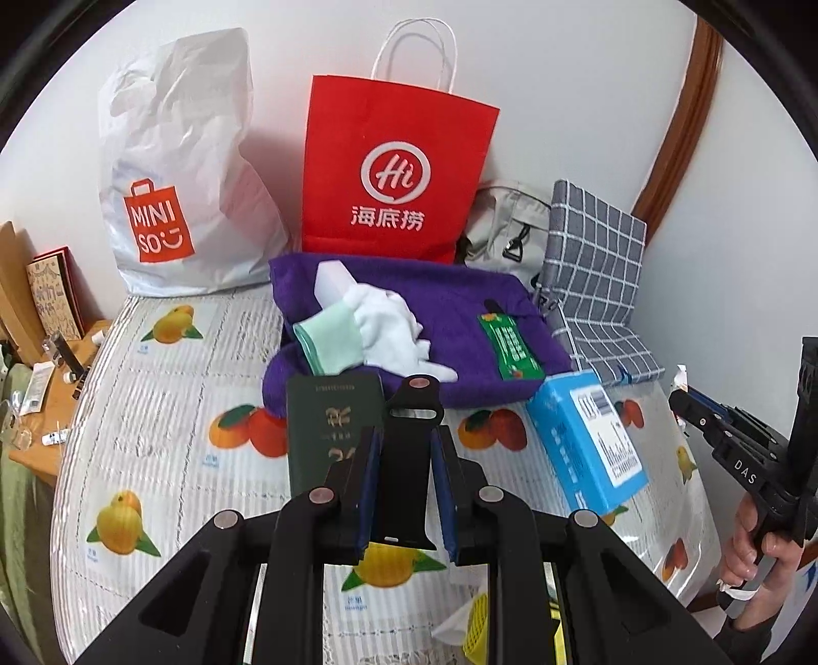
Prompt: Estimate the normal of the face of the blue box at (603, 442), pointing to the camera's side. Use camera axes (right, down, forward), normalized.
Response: [0.21, -0.67, -0.71]

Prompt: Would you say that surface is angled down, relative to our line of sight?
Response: no

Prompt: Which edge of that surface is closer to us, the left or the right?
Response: the left edge

